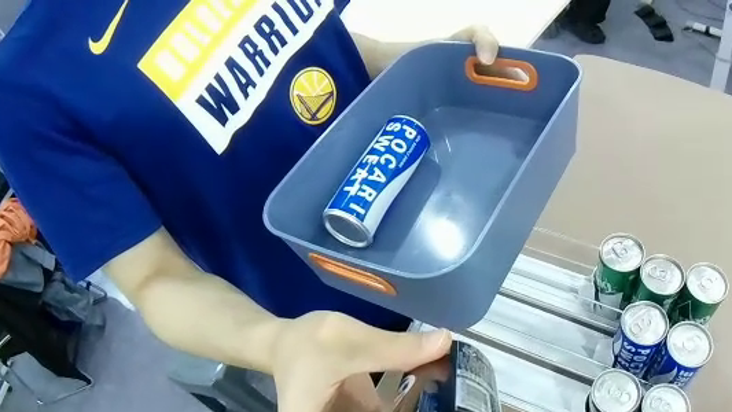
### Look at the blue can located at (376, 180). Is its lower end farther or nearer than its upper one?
nearer

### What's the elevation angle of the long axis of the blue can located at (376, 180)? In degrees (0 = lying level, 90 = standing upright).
2°

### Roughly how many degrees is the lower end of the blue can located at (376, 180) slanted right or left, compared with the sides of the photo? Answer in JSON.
{"direction": "left", "degrees": 36}

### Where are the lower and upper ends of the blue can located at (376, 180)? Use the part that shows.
(336, 238) and (419, 122)

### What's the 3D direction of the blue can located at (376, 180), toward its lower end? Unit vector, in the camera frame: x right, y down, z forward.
[-0.51, 0.74, -0.44]

